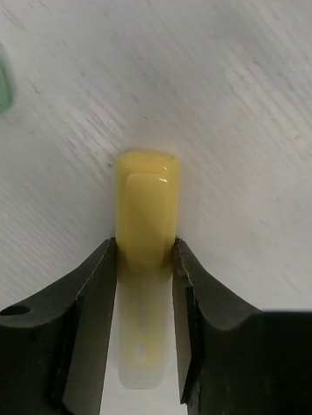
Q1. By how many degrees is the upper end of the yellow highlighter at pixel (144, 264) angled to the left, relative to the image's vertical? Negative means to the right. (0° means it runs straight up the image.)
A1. -2

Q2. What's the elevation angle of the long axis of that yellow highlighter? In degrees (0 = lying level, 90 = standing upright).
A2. 2°

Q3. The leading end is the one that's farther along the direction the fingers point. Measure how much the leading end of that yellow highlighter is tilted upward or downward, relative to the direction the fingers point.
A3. upward by 66°

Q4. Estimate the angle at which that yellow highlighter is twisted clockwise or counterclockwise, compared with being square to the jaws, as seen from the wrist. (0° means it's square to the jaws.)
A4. clockwise by 2°

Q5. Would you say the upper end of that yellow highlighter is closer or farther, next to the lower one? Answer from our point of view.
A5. closer

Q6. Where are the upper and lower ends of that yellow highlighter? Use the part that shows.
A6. (148, 151) and (141, 388)

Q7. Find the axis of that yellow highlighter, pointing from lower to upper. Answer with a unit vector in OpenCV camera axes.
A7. (0.04, -0.90, -0.44)

